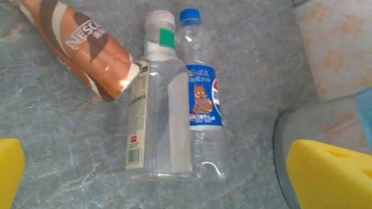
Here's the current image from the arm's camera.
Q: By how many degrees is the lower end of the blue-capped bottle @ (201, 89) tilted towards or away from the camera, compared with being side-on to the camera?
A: Towards the camera by 14°
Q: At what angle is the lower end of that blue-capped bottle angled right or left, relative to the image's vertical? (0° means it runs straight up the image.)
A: Right by 8°
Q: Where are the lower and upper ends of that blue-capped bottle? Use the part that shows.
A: (213, 178) and (190, 8)
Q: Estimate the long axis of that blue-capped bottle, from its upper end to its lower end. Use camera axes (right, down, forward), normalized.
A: [0.10, 0.98, -0.17]
